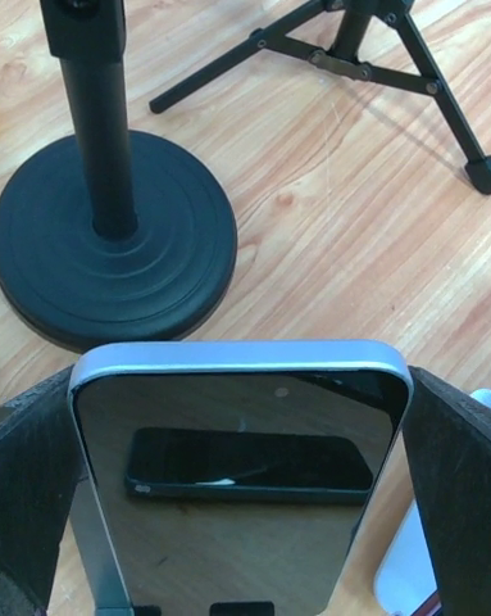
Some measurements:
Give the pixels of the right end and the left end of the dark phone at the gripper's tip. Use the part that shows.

column 373, row 471 and column 126, row 464

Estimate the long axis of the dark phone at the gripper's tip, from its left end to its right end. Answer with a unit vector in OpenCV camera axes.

(1.00, 0.04, 0.04)

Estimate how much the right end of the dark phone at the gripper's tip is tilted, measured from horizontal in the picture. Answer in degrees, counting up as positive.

-2

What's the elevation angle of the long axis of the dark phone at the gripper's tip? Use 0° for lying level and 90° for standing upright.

5 deg

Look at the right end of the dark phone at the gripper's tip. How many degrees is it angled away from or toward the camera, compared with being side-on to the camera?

away by 3 deg

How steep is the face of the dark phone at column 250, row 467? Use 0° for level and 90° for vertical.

62 deg

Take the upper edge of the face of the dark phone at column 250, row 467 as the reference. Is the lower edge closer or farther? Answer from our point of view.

farther

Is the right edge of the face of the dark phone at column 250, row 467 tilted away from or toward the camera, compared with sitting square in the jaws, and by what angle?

0 deg

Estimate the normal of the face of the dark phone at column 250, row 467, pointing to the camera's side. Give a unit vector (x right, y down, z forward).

(0.00, 0.68, -0.73)

